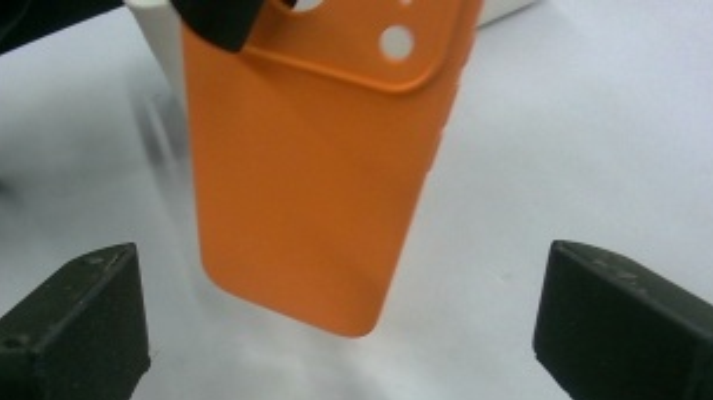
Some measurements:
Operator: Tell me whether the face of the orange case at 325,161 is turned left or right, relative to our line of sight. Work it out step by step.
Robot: Normal (right, down, forward): (-0.19, 0.58, -0.79)
Result: left
